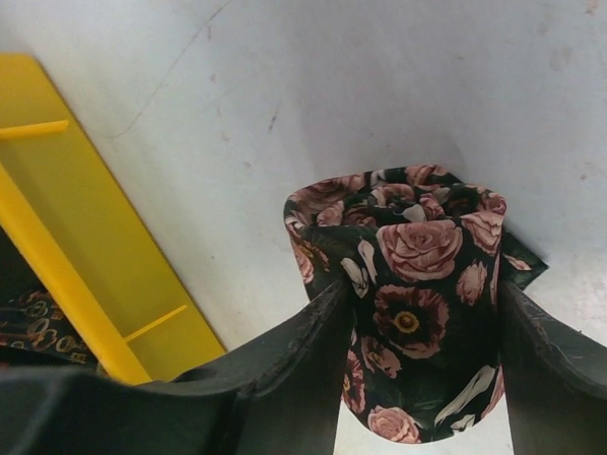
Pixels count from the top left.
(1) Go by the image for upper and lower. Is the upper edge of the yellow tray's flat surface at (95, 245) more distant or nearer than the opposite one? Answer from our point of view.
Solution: more distant
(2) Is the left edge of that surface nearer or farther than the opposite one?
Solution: nearer
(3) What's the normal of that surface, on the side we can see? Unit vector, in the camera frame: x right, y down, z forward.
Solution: x=0.71, y=-0.39, z=-0.58
